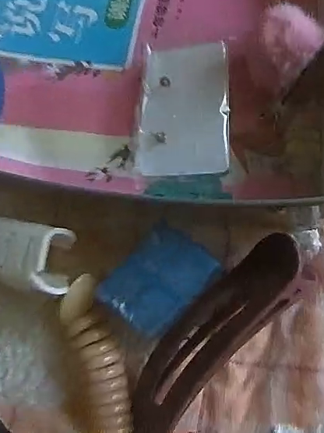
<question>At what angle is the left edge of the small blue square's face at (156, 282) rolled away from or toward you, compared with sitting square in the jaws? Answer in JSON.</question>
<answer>{"direction": "away", "degrees": 3}</answer>
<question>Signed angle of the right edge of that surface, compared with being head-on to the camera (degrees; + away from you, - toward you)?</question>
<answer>-7</answer>
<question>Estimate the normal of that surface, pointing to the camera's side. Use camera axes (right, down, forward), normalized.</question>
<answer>(-0.11, -0.08, -0.99)</answer>
